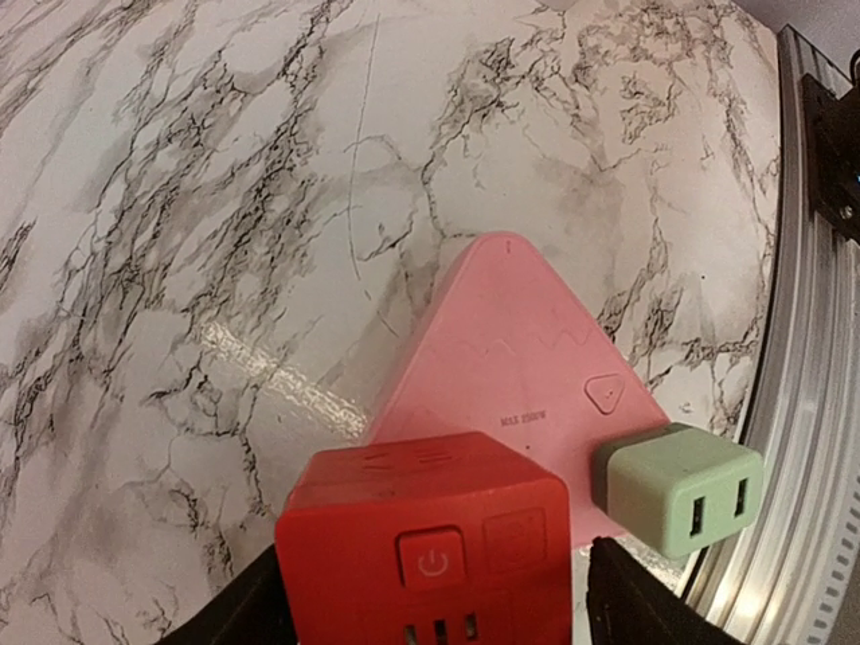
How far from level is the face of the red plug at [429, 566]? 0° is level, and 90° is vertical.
10°
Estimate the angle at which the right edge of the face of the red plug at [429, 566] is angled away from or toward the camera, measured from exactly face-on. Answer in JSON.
{"direction": "away", "degrees": 8}
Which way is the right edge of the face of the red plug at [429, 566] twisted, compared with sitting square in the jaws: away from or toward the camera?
away
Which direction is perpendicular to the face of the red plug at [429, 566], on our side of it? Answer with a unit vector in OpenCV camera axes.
(0.13, -0.12, -0.99)
